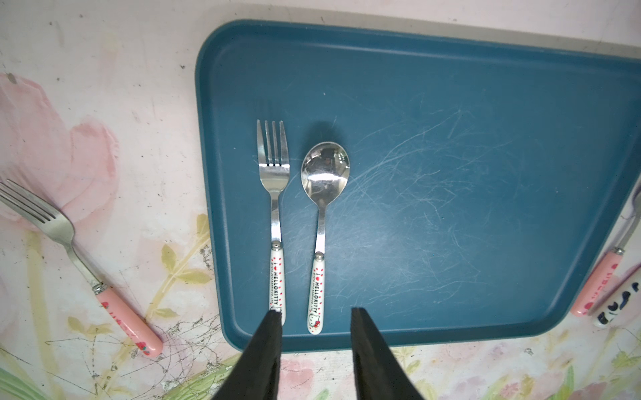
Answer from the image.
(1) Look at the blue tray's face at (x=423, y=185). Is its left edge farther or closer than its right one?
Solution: closer
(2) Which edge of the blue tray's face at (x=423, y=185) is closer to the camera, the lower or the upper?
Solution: the upper edge
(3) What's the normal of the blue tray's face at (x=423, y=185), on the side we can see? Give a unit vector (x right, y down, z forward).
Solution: x=0.10, y=0.35, z=-0.93
